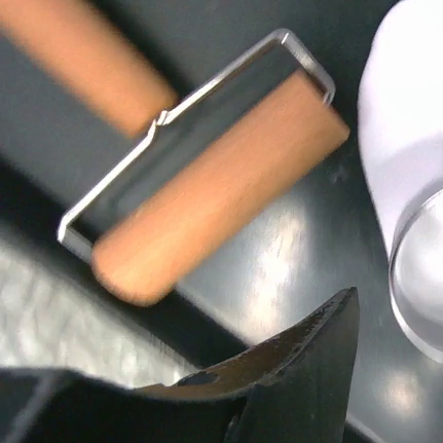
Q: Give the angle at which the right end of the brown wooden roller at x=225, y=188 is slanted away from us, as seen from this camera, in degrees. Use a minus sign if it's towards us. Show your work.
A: Ends: right x=325, y=98; left x=111, y=291
Axis, left to right (right, down, forward): x=0.67, y=-0.67, z=-0.32
Result: -17
